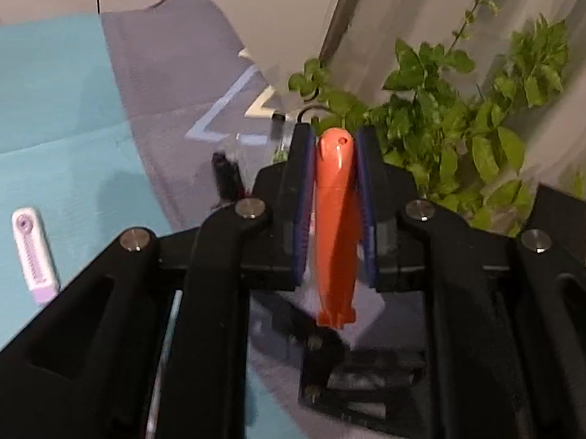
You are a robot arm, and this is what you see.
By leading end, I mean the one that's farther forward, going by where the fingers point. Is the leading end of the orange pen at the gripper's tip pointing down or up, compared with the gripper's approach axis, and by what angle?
up by 53°
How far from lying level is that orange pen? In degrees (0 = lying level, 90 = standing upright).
31°
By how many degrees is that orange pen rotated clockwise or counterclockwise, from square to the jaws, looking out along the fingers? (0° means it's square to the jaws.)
counterclockwise by 1°
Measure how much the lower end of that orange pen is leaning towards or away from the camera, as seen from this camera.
away from the camera by 8°
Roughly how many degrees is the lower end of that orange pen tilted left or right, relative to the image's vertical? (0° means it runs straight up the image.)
0°
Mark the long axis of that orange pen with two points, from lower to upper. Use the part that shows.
(337, 328) and (336, 128)
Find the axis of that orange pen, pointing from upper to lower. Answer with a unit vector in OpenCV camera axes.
x=-0.01, y=1.00, z=0.10
